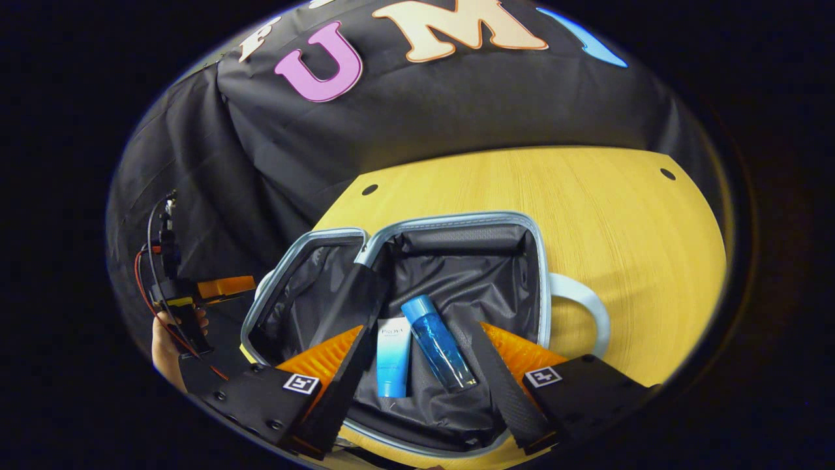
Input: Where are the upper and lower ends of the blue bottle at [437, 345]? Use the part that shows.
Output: [412, 298] and [463, 390]
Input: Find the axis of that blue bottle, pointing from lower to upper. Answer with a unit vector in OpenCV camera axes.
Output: [-0.37, -0.60, 0.71]
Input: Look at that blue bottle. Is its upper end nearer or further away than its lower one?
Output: further away
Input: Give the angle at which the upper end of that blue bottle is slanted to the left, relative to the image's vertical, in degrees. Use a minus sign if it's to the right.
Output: 29
